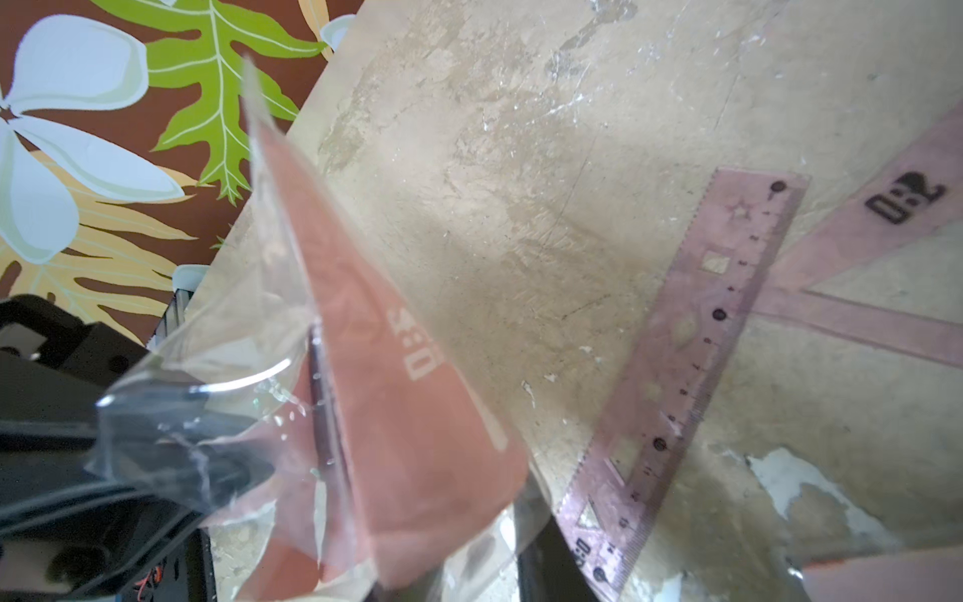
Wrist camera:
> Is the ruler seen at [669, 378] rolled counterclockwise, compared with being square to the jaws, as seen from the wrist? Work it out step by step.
Ends: upper [765, 169]; lower [578, 576]
Axis, lower to upper (right, down, forward): (0.45, -0.89, 0.02)
Fingers: (0.00, -0.45, 0.89)
Result: No.
